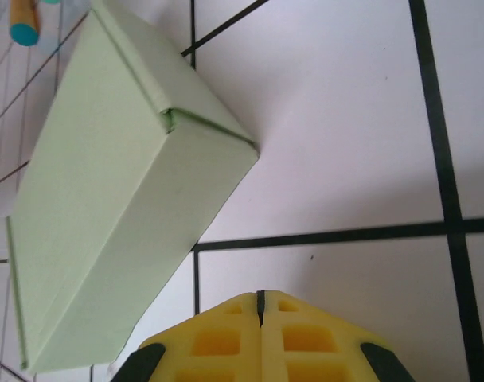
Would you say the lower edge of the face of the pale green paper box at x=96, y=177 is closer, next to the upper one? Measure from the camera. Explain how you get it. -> Normal (right, down, forward): (-0.67, -0.12, -0.74)
Result: Yes
